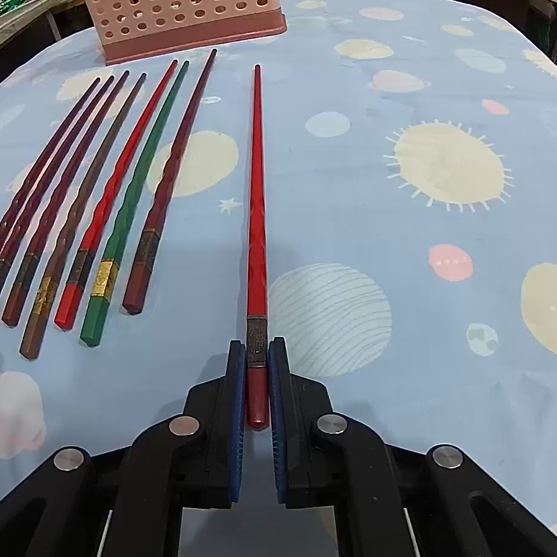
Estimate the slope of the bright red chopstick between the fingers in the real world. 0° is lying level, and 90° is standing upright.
1 degree

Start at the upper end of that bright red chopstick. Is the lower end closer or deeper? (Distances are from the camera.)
closer

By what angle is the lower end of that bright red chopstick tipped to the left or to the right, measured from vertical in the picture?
0 degrees

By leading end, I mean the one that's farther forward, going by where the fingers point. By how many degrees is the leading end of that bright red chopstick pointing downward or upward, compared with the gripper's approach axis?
up by 39 degrees

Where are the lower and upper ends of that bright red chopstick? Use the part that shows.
column 257, row 431 and column 256, row 65

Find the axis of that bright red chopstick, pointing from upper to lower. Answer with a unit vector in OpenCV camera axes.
(0.03, 0.83, -0.55)

